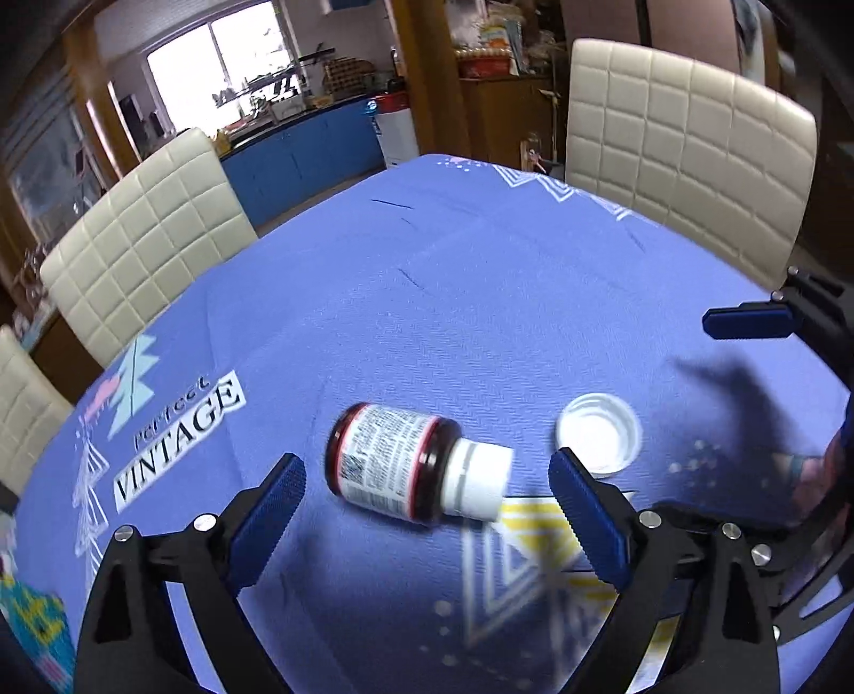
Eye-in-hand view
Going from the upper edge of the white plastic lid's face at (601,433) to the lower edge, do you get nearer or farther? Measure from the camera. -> nearer
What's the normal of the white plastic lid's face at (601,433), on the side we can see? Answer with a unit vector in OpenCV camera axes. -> x=-0.26, y=-0.61, z=-0.75
